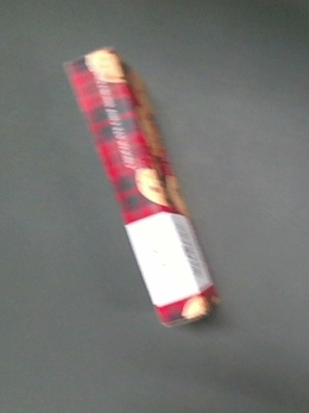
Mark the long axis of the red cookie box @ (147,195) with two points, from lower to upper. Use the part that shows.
(193,321) and (95,50)

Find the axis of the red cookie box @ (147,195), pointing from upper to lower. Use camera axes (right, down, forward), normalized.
[0.32, 0.92, -0.25]

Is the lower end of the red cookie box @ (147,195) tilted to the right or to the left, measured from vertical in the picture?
Right.

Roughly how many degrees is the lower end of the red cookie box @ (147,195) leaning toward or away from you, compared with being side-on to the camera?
17 degrees toward.

